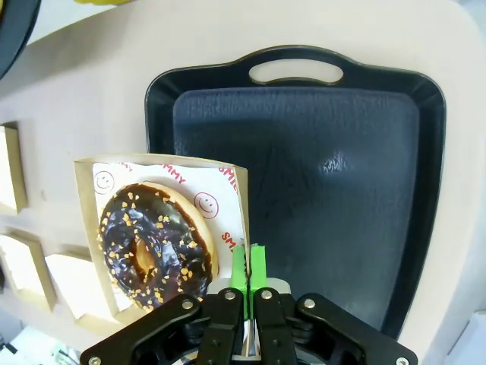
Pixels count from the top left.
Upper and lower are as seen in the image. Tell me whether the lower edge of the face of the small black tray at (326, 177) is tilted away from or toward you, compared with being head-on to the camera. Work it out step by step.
Normal (right, down, forward): (-0.18, 0.22, -0.96)
Result: Away.

